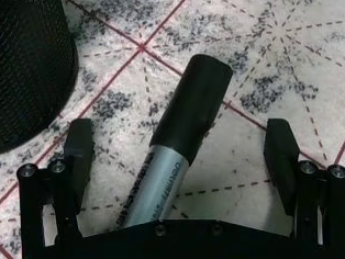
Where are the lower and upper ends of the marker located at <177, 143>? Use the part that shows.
<135, 235> and <215, 59>
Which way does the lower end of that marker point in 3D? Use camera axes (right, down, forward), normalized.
x=-0.42, y=0.86, z=-0.29
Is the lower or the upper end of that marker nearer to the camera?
Lower.
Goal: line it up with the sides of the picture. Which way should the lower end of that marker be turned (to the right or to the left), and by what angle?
Turn it right by 25°.
